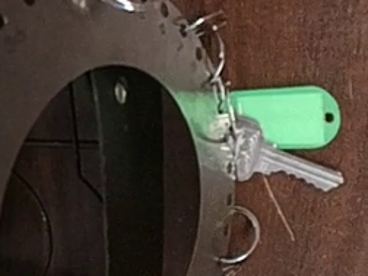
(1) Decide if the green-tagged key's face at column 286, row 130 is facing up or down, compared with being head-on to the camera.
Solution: down
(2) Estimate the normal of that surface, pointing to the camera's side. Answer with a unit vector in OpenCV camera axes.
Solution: (-0.30, 0.24, -0.92)
